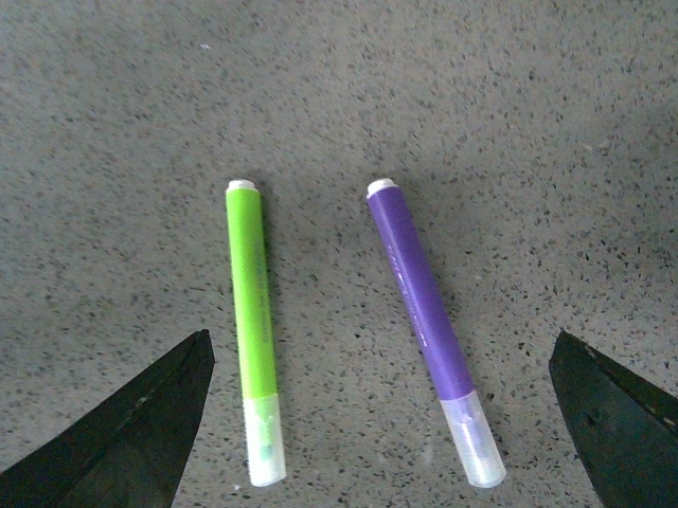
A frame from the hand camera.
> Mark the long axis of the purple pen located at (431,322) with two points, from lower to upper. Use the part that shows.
(490,487) and (379,179)
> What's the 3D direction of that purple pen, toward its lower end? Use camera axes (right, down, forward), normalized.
(0.31, 0.93, -0.19)
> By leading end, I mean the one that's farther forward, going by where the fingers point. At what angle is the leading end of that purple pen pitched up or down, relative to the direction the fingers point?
Up by 49 deg.
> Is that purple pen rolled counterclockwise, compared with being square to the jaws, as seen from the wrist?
Yes.
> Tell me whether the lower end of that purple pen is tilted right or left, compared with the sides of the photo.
Right.
